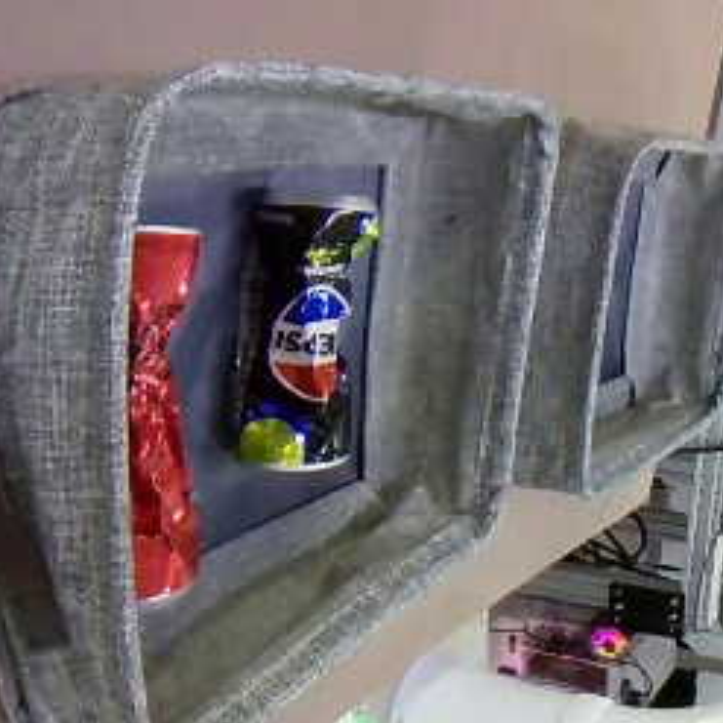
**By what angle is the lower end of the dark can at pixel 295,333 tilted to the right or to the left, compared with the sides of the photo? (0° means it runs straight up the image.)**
left by 3 degrees

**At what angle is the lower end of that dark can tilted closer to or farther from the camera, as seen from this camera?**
farther by 5 degrees

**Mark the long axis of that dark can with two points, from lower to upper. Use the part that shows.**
292,470 and 306,196

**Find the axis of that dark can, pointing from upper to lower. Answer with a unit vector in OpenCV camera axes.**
(-0.02, 0.99, 0.11)

